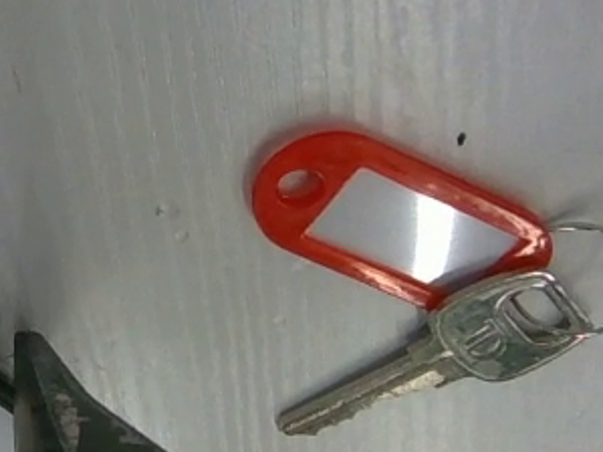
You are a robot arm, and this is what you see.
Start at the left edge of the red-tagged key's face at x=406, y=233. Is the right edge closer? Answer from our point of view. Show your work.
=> Normal (right, down, forward): [0.19, 0.53, -0.82]
Result: No
